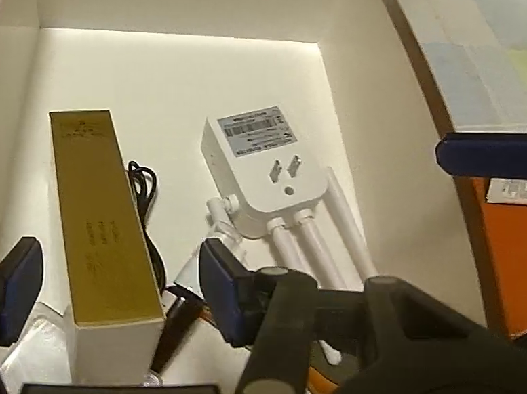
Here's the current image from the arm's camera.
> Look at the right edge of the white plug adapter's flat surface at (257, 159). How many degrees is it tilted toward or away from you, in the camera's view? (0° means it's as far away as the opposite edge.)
14° away.
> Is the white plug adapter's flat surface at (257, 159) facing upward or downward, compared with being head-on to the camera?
Up.
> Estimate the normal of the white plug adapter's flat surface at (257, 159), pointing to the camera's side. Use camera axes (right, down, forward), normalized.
x=0.22, y=-0.49, z=-0.84
